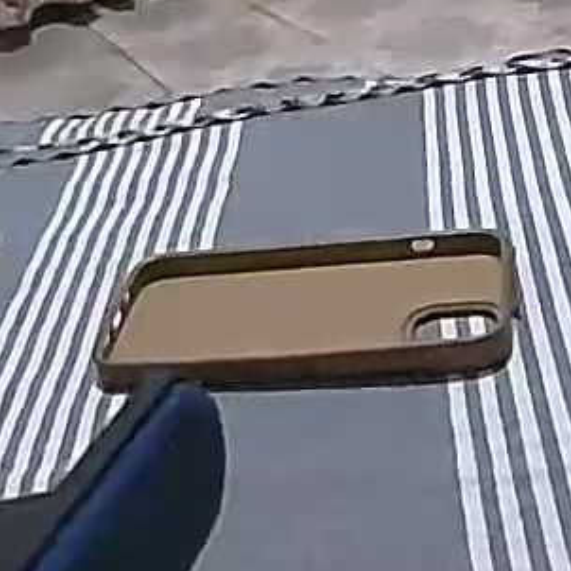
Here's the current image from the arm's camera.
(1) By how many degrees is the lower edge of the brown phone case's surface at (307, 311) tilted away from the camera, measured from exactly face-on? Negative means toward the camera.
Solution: -57
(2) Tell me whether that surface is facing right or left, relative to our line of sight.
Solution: Left
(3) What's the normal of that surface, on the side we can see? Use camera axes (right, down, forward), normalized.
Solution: (-0.21, -0.84, -0.51)
